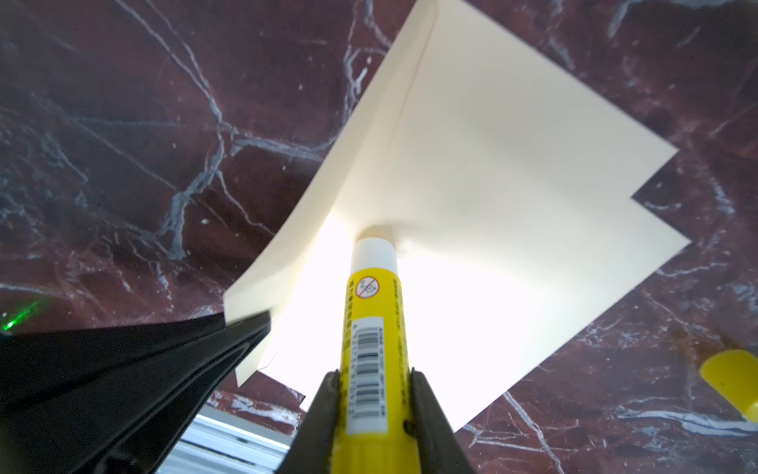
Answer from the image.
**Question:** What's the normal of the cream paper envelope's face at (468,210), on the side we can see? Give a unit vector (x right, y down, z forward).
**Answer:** [-0.04, 0.46, -0.89]

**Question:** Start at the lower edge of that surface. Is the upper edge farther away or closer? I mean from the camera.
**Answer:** Closer.

